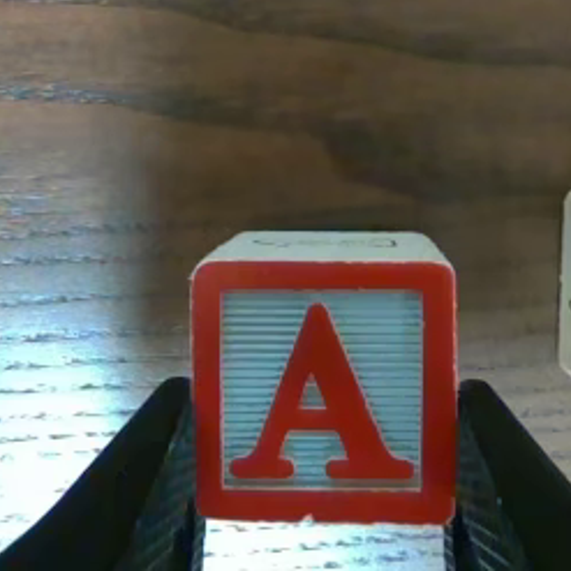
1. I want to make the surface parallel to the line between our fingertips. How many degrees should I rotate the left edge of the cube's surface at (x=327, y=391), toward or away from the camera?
0°.
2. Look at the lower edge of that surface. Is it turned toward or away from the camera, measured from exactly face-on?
Away.
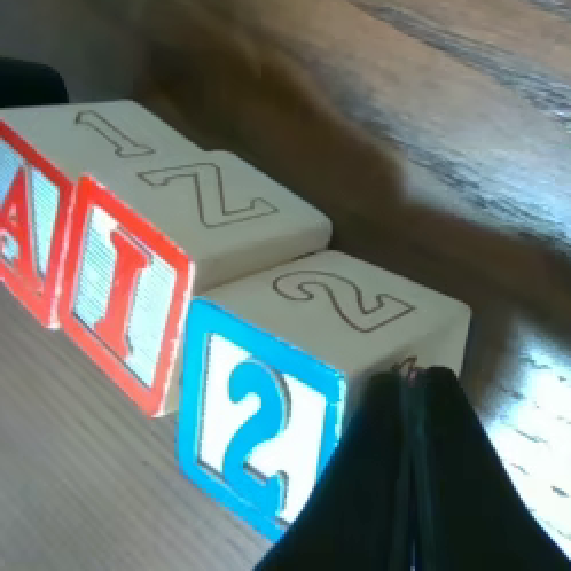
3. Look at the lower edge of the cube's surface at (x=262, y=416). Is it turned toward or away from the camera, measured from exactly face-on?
Away.
